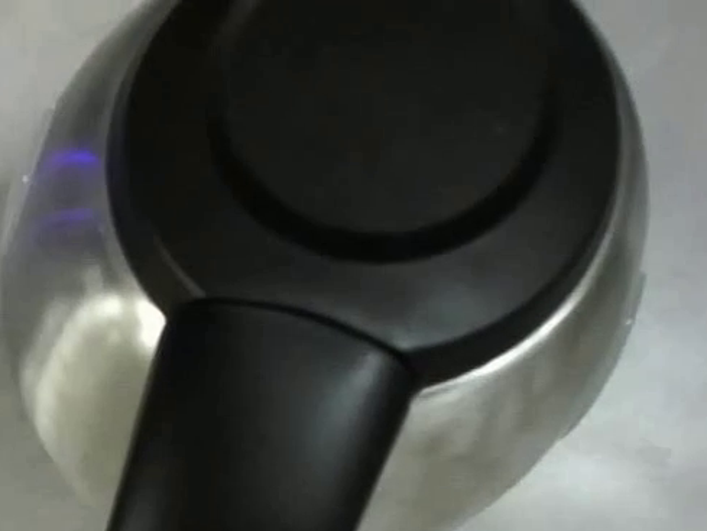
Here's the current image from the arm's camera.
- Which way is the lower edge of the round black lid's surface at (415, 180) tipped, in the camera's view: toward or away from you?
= Toward
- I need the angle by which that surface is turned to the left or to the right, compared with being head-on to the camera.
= Right by 15 degrees
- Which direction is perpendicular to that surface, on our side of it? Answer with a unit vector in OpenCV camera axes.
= (0.20, -0.32, -0.93)
